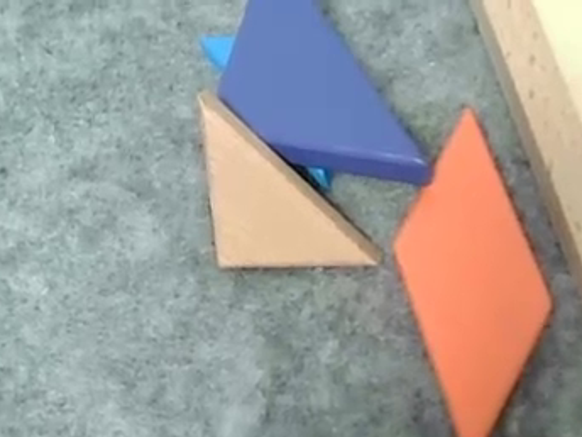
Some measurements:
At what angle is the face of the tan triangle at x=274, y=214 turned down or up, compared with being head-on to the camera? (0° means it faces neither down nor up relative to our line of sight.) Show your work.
Normal (right, down, forward): (-0.13, -0.06, -0.99)
Result: 4° up.
